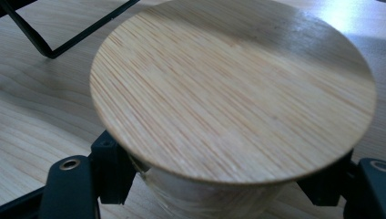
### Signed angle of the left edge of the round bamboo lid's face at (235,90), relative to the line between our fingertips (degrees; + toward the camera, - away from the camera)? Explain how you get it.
Normal (right, down, forward): (-0.03, -0.55, -0.83)
Line between the fingertips: (1.00, 0.01, 0.01)
Result: -2

